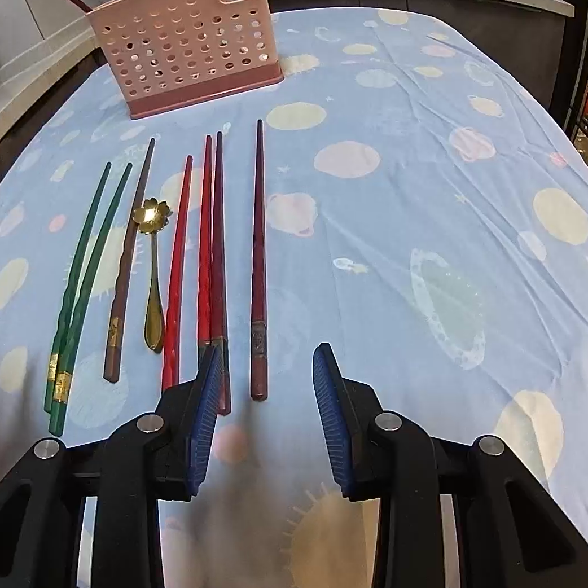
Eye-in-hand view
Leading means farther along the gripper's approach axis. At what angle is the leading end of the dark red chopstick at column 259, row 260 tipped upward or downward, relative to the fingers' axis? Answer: 39° up
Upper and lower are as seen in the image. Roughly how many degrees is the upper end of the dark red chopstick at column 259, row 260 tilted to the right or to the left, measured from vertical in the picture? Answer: 0°
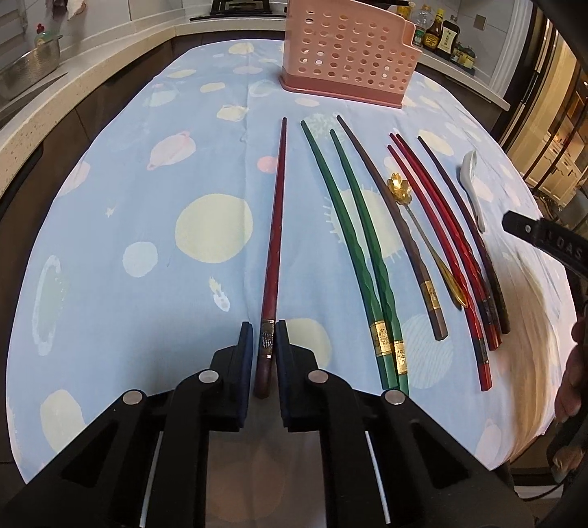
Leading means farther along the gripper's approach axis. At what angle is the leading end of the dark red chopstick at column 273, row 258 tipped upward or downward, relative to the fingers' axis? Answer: 46° up
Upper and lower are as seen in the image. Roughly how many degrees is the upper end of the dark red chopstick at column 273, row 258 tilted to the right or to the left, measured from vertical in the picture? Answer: 5° right
